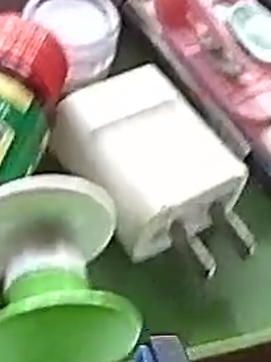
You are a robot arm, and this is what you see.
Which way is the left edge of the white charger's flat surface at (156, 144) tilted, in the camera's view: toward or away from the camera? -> Toward
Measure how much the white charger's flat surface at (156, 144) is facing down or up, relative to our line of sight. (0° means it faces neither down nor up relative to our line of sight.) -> Up by 41 deg
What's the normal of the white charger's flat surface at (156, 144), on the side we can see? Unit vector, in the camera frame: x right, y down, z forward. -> [0.22, -0.60, -0.77]
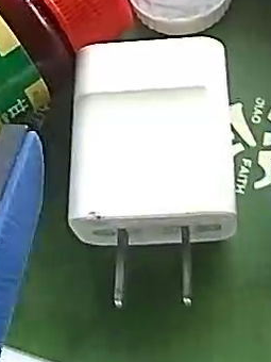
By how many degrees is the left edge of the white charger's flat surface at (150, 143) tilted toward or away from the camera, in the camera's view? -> Away by 6 deg
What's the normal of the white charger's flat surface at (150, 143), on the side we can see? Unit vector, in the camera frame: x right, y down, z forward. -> [-0.12, -0.32, -0.94]
